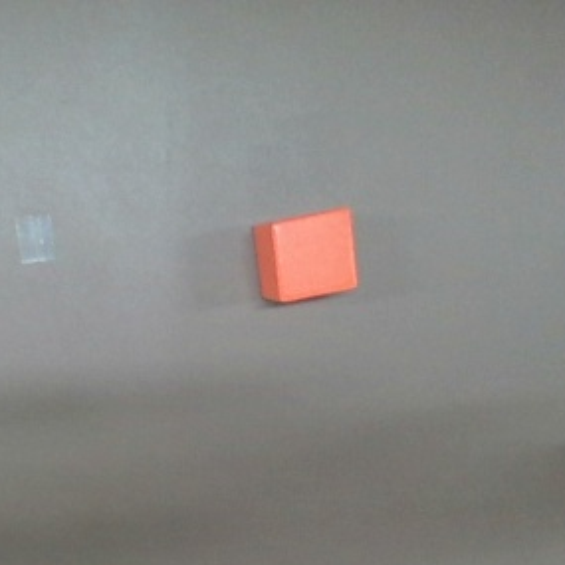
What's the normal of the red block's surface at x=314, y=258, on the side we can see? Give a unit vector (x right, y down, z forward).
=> x=0.23, y=0.06, z=-0.97
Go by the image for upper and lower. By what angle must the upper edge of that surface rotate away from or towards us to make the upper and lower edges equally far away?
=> Turn it away from us by 2 degrees.
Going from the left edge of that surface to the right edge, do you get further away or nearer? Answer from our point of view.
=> Further away.
